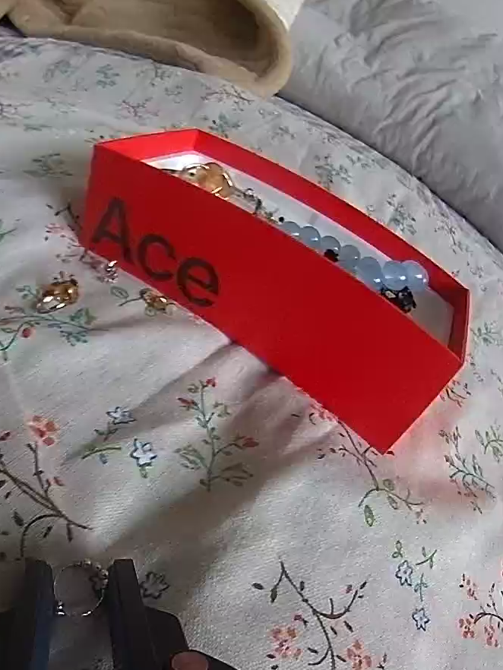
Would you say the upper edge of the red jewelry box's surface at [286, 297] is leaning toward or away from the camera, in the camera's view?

toward

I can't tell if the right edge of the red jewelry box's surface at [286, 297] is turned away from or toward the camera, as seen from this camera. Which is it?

toward

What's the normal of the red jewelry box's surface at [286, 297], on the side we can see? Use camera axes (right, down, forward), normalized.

(-0.45, 0.39, -0.81)

